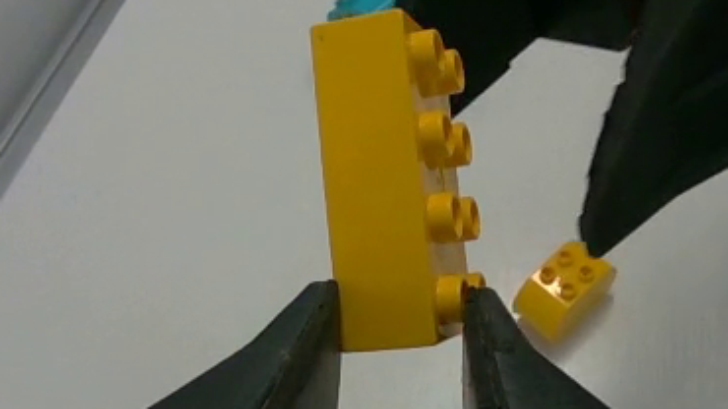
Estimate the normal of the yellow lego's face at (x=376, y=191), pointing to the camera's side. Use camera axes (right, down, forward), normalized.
(-0.27, -0.03, -0.96)
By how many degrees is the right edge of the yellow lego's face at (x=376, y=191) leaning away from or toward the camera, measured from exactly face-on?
14° toward
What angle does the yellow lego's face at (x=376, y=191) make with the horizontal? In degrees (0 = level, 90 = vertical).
34°
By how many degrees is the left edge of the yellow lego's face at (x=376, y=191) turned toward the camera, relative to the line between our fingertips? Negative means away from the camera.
-10
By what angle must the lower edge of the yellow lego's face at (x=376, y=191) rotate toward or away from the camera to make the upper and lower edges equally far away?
turn it 3° away from the camera
